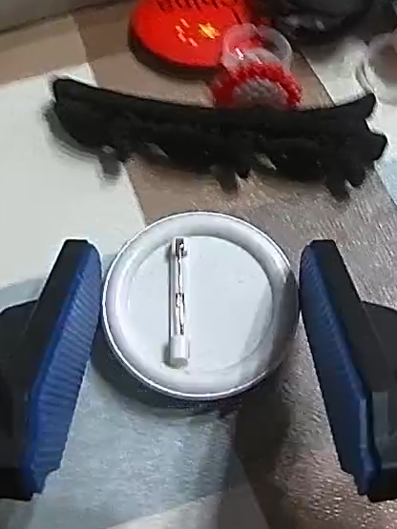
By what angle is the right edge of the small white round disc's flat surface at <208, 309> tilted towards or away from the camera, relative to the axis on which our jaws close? Towards the camera by 2 degrees
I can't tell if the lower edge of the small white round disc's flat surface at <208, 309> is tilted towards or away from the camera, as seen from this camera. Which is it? Towards the camera
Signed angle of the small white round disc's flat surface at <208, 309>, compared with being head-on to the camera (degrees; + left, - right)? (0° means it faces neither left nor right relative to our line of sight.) 0
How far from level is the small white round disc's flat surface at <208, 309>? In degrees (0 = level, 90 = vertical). 6 degrees
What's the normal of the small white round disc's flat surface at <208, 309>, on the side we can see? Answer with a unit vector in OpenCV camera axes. x=-0.02, y=-0.28, z=-0.96
